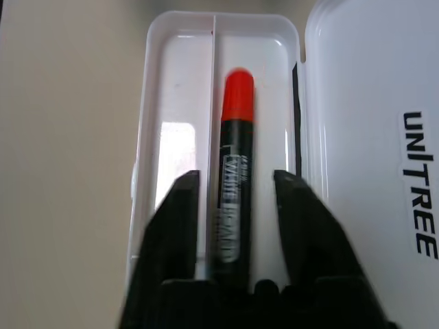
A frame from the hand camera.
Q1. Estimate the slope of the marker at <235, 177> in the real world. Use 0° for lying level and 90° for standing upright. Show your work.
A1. Ends: lower <232, 289>; upper <237, 68>
Axis, upper to lower (right, down, forward): x=-0.03, y=0.98, z=-0.21
Up: x=-0.02, y=-0.19, z=-0.98
Result: 1°

